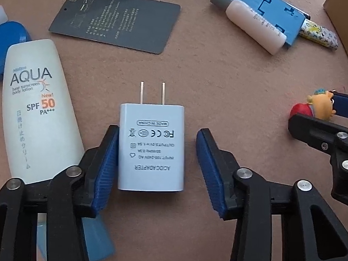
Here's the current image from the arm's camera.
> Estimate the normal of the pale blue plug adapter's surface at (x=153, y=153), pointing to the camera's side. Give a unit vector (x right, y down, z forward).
x=0.10, y=-0.09, z=-0.99
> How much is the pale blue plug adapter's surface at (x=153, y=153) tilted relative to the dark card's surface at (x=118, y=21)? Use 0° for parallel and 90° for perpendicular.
5 degrees.
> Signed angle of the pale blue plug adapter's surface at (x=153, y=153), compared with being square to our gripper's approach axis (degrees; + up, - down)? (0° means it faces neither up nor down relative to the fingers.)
35
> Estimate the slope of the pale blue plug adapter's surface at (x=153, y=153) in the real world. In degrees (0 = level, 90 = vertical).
5 degrees.
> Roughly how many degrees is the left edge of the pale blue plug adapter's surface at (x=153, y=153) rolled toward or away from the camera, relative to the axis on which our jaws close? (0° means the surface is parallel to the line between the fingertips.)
1 degree toward the camera.
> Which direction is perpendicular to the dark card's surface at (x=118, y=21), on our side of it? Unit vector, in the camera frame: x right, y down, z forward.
x=0.15, y=-0.16, z=-0.98
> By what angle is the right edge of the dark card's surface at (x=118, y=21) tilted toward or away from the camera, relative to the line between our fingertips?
4 degrees away from the camera.
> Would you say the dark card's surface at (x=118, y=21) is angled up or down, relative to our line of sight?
Up.
